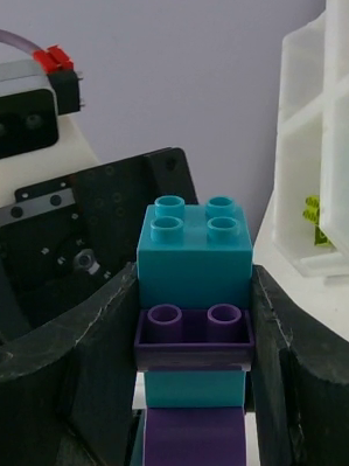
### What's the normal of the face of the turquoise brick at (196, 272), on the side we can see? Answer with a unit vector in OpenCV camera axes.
(-0.04, 0.43, -0.90)

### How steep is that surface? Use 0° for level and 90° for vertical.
79 deg

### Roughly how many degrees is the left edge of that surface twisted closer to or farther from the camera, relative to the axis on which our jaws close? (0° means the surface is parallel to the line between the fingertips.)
closer by 3 deg

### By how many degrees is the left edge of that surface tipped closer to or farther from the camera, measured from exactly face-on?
0 deg

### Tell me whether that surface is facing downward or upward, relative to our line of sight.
down

